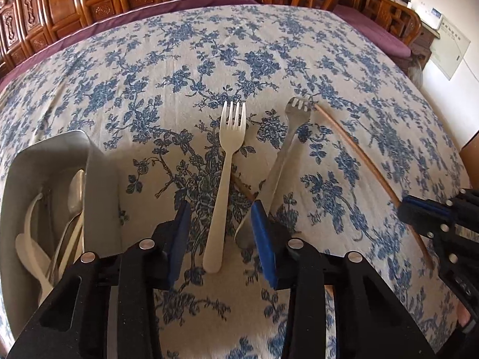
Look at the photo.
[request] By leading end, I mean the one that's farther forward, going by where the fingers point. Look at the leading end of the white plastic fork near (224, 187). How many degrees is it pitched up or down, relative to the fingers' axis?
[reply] 43 degrees up.
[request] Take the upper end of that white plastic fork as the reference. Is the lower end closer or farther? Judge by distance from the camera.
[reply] Closer.
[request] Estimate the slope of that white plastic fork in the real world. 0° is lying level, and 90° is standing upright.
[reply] 2 degrees.
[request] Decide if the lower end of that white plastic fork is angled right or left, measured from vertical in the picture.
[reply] Left.
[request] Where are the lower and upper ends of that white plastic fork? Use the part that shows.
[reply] (211, 273) and (236, 101)
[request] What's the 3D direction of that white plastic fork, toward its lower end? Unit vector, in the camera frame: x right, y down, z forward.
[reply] x=-0.09, y=0.90, z=-0.43
